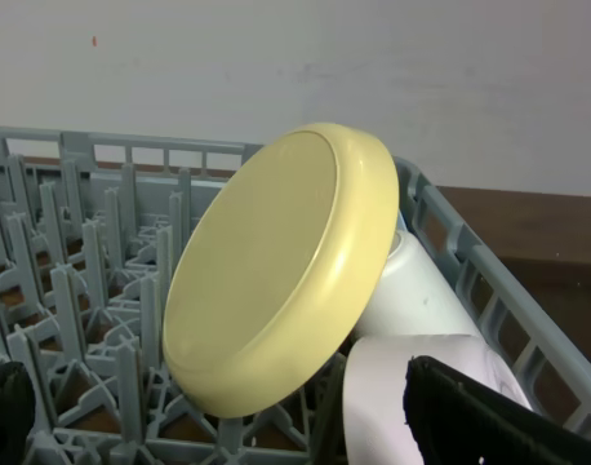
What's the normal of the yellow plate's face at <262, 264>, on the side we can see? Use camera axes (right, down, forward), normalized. [-0.71, -0.49, -0.51]
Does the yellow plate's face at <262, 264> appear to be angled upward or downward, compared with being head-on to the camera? up
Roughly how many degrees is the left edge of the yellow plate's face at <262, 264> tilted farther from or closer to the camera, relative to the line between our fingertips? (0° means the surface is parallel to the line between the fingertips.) 53° farther
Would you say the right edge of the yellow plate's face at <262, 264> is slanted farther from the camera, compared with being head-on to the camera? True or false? false
